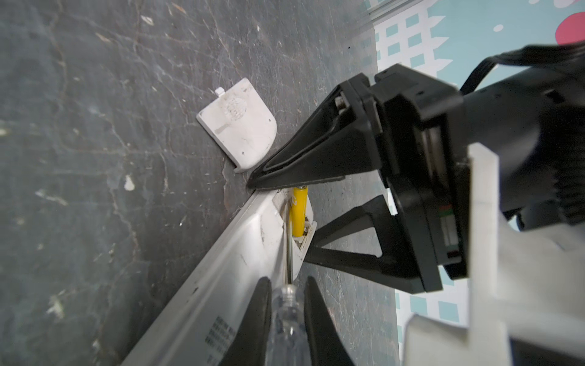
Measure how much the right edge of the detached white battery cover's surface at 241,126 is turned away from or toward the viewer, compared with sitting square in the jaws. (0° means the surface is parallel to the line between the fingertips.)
Away by 46 degrees
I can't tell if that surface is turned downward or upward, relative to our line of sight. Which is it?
Up
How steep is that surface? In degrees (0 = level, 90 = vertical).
8 degrees
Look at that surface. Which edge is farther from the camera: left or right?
Right
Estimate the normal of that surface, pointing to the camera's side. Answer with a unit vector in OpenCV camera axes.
(0.74, -0.19, -0.65)
